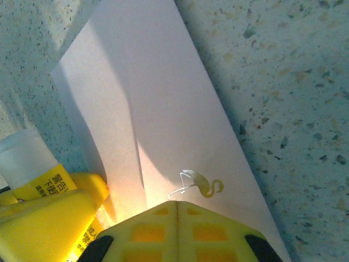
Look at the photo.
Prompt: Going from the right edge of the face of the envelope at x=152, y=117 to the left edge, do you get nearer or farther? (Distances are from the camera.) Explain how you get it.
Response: Normal (right, down, forward): (-0.55, 0.17, -0.82)
Result: Farther

